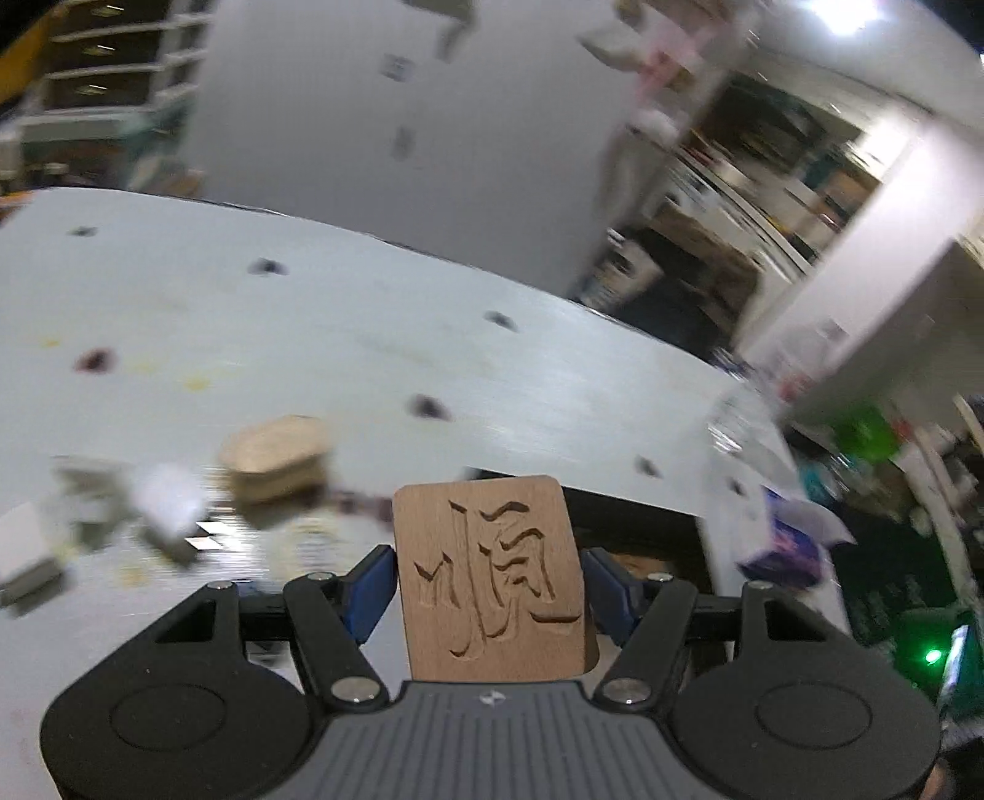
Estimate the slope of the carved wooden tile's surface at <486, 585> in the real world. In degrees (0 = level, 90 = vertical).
25°
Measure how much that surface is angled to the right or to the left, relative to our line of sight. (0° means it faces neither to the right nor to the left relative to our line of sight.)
0°
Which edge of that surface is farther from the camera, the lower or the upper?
The upper edge
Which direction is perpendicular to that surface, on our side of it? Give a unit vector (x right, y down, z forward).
[0.01, -0.57, -0.82]
